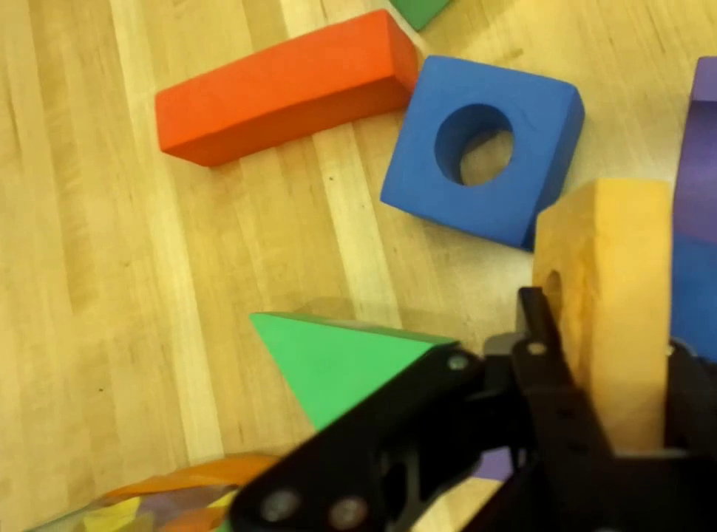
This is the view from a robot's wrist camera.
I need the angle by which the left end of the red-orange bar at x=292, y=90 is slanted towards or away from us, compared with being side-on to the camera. away from us by 31 deg
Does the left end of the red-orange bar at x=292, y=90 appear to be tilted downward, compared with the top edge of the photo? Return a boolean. true
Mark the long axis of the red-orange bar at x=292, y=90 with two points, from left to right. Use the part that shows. x=154, y=140 and x=418, y=44
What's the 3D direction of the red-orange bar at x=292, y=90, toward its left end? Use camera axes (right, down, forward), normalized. [-0.85, 0.20, 0.49]
